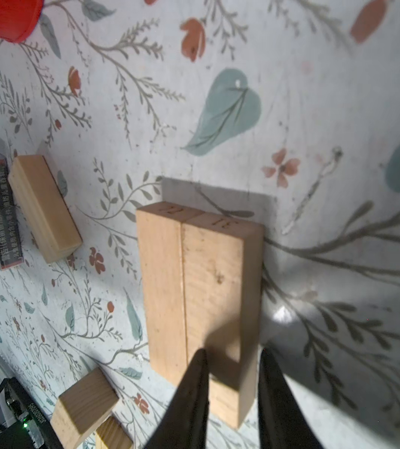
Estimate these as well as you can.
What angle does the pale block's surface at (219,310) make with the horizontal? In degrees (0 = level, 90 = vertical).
2°

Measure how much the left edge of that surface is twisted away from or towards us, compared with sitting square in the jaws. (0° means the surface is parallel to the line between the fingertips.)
away by 32°

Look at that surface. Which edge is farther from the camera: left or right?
left

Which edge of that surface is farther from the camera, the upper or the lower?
lower

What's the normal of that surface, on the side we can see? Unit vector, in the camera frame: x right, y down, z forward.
[-0.63, 0.26, -0.74]

